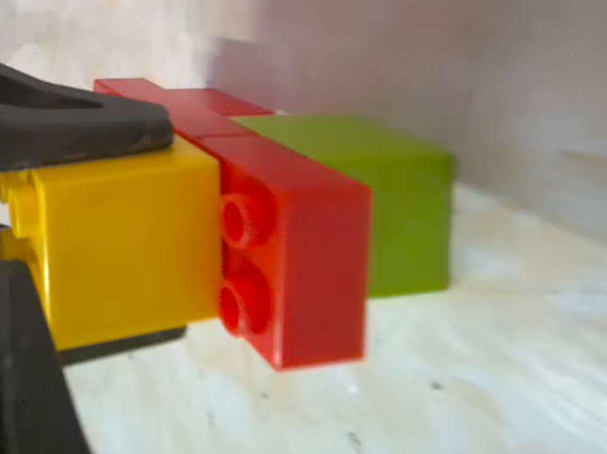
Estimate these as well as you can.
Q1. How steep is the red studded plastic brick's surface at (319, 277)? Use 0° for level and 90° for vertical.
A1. 85 degrees

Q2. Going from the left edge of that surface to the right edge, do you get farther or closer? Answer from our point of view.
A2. Farther

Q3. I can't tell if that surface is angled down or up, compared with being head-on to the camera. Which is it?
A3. Down

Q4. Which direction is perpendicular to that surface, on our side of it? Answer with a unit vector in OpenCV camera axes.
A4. (0.54, 0.39, -0.75)

